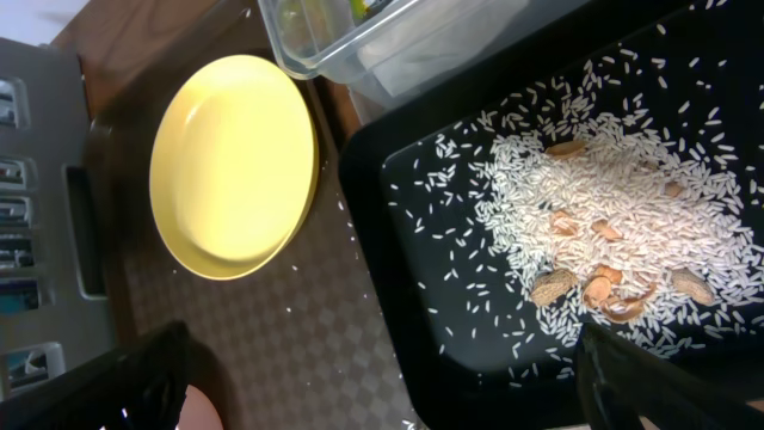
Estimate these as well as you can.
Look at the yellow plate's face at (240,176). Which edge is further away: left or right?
left
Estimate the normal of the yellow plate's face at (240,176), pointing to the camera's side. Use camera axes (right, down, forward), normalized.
[-0.43, -0.02, -0.90]
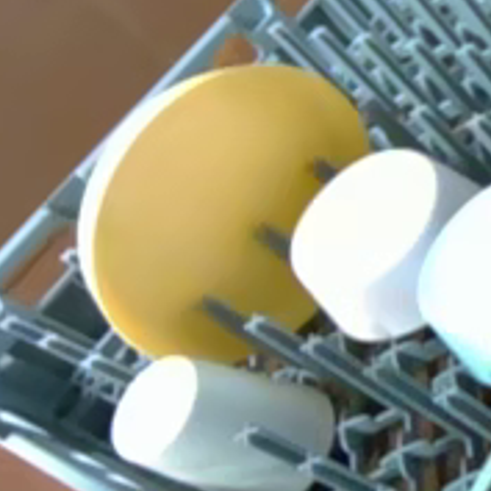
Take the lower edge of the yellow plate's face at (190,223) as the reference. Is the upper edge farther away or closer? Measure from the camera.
closer
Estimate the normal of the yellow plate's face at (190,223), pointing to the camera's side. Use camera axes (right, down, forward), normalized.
[0.58, 0.19, -0.79]
